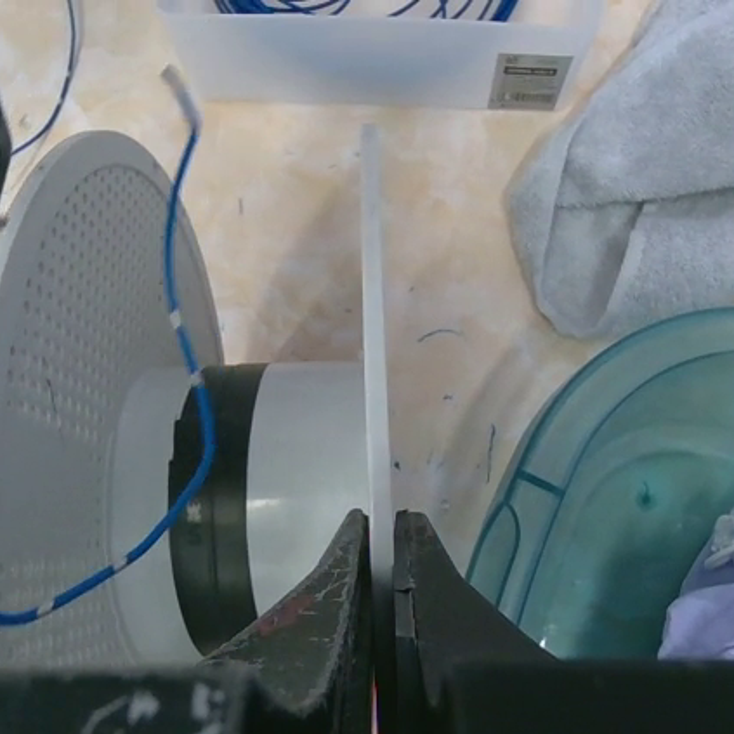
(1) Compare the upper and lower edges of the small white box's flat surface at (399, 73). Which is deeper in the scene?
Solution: Lower.
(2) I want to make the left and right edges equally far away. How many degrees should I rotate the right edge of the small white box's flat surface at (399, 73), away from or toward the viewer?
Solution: Turn it 4 degrees away from the viewer.
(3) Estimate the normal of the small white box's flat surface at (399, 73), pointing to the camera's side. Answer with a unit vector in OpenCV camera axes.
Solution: [-0.04, 0.98, -0.22]
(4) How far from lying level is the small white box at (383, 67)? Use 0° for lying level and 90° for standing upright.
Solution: 3 degrees.
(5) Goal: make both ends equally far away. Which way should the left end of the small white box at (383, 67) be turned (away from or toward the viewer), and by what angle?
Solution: Turn it 5 degrees toward the viewer.
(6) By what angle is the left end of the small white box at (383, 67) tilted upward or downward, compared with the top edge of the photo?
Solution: 0 degrees.
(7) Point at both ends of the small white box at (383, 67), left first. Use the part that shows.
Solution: (166, 67) and (597, 68)
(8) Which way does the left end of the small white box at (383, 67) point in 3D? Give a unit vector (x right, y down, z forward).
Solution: [-0.99, -0.02, 0.10]
